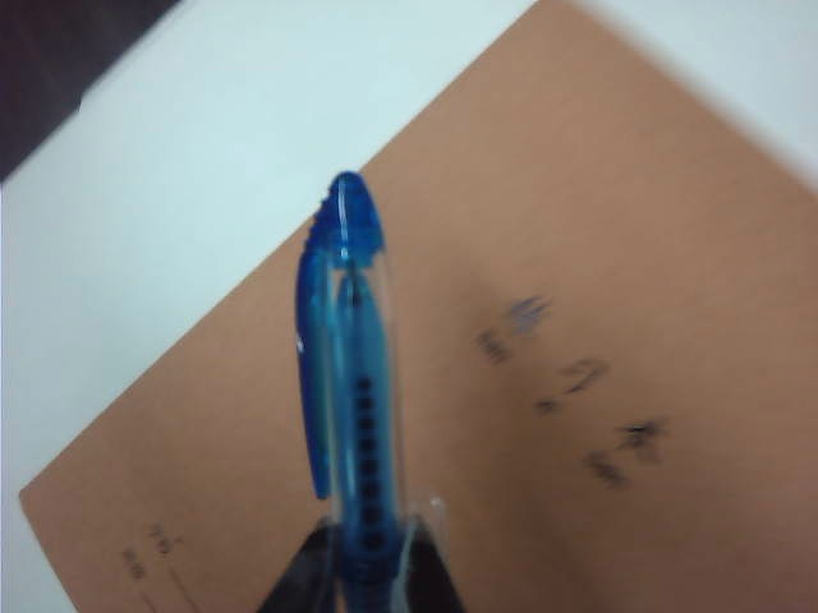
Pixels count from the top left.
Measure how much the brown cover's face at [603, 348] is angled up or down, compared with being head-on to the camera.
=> up by 6 deg
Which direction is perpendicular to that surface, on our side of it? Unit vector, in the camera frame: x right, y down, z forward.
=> [-0.26, -0.16, -0.95]
